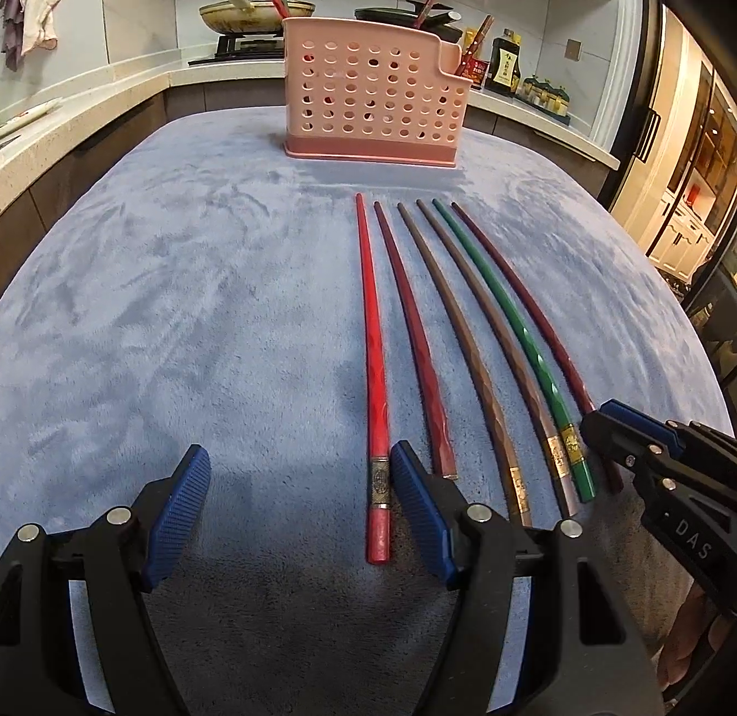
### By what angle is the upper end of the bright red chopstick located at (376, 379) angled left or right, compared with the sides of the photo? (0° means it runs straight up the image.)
Left by 3 degrees

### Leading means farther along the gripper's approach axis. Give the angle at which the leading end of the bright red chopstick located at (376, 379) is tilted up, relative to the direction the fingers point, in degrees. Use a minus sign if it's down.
39

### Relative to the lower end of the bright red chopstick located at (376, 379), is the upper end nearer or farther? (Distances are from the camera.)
Farther

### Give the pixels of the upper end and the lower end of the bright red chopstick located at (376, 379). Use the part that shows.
(358, 193) and (377, 565)

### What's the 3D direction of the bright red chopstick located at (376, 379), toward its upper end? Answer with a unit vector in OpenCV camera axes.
[-0.04, -0.81, 0.58]

